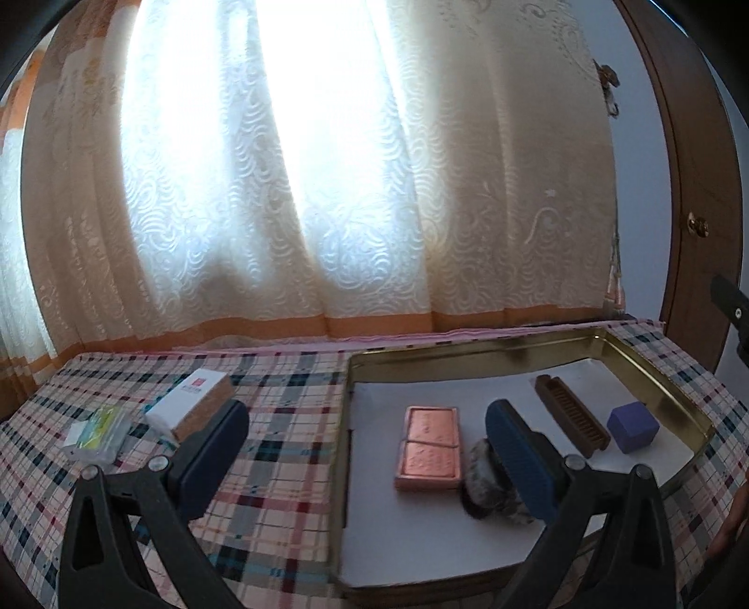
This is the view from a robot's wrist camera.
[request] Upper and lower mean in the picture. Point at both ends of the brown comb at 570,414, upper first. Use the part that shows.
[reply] 538,375 and 600,453
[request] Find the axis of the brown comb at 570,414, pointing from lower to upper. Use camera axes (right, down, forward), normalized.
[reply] (-0.08, -0.36, 0.93)
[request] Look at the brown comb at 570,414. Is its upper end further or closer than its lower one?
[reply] further
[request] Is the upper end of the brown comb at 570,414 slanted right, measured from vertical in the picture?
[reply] no
